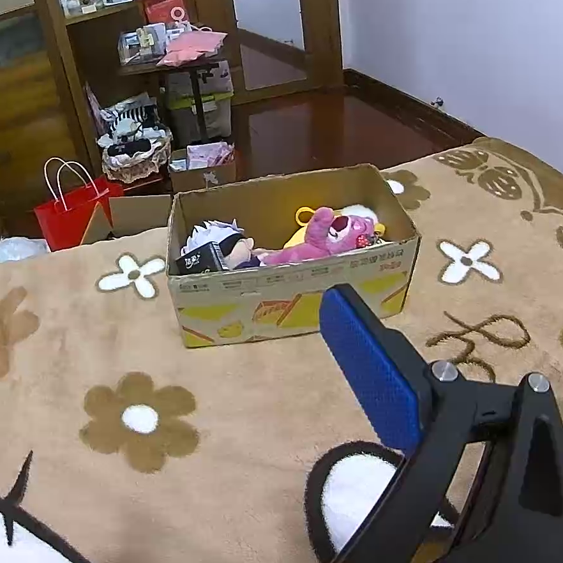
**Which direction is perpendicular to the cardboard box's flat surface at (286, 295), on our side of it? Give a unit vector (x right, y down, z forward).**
x=0.17, y=0.73, z=-0.67

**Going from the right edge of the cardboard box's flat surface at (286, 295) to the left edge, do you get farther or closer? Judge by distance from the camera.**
Closer.

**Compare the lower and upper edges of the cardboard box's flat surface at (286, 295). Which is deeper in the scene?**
The lower edge.

